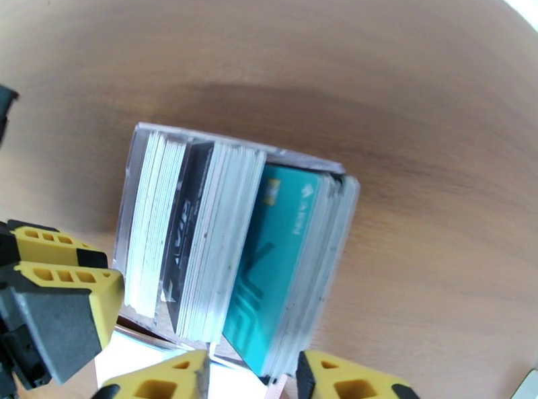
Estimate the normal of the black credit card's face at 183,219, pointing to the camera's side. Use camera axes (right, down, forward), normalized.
x=-0.72, y=-0.14, z=-0.68
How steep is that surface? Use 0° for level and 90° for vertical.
47°.
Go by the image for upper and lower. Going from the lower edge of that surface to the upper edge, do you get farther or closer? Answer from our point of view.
Farther.
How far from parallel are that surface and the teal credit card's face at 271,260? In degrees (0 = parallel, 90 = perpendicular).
2°.
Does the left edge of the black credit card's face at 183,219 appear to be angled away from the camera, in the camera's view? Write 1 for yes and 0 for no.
1
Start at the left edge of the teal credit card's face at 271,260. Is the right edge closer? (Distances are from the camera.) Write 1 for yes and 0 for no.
1
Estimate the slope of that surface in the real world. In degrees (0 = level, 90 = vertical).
50°.
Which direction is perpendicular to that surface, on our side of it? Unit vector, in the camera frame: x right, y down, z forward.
x=-0.75, y=-0.15, z=-0.65
